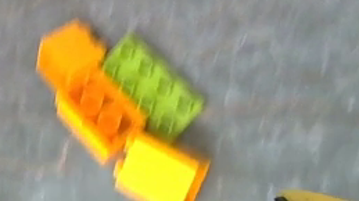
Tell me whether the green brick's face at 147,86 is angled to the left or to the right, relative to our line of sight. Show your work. Normal (right, down, forward): x=-0.20, y=-0.05, z=-0.98
Result: to the left
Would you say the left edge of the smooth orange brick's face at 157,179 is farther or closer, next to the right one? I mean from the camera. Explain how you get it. Normal (right, down, forward): x=-0.24, y=0.00, z=-0.97
Result: farther
